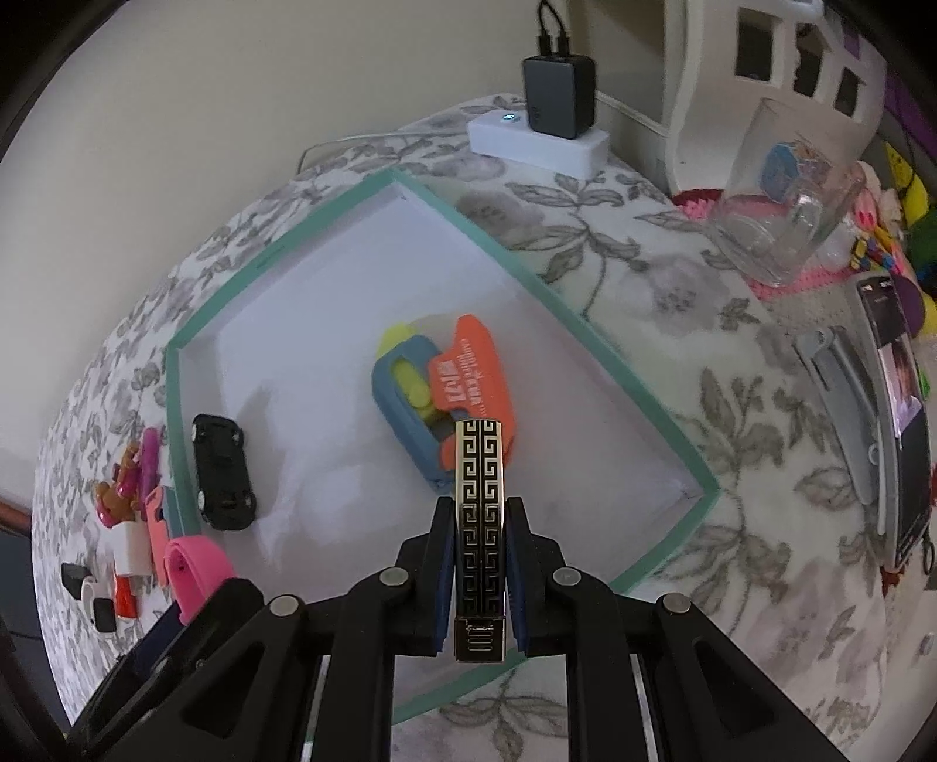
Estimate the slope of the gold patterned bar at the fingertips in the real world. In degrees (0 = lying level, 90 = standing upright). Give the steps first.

Ends: upper (479,419); lower (479,662)
Axis, lower to upper (right, down, forward): [0.01, -0.91, 0.42]
Up: [-0.20, -0.44, -0.88]
Result: 2°

